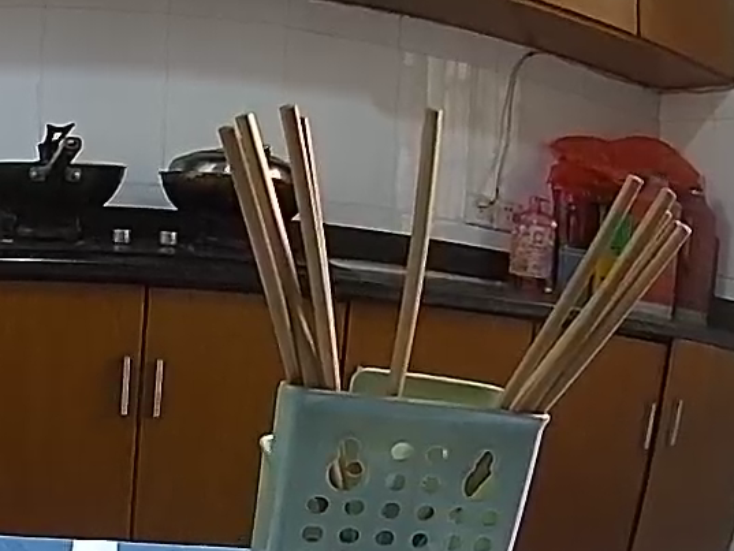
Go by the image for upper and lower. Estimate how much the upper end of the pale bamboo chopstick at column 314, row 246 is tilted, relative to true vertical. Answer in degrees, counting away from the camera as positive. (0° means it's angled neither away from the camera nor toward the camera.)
-19
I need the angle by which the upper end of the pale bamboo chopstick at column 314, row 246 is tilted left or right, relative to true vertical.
Left by 13 degrees.
